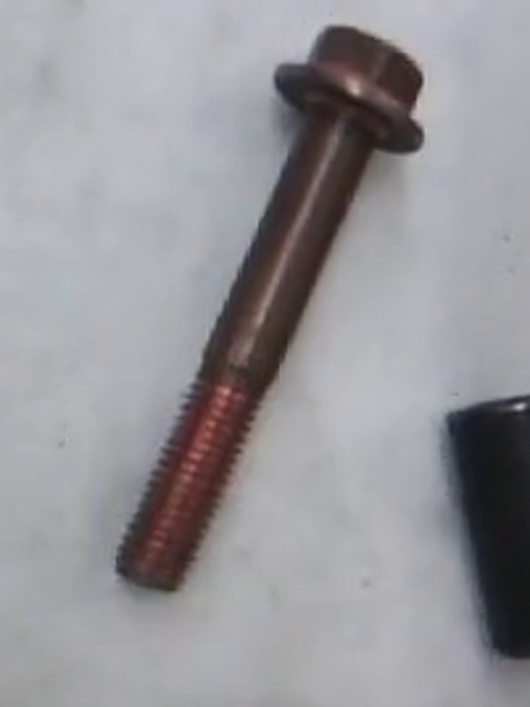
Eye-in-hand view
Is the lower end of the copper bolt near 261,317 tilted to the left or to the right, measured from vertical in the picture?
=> To the left
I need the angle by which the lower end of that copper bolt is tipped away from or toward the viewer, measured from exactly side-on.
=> 7 degrees toward the viewer
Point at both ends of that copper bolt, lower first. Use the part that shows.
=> 140,587 and 384,40
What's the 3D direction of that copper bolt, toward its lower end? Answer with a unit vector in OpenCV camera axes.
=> [-0.41, 0.91, -0.09]
